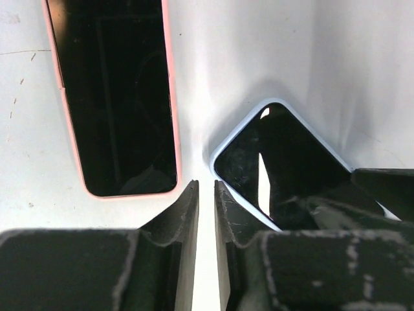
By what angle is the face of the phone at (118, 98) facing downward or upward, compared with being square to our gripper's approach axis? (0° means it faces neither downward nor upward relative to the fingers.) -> Up by 34 degrees
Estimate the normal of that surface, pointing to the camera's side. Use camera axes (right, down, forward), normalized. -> [0.05, 0.28, -0.96]
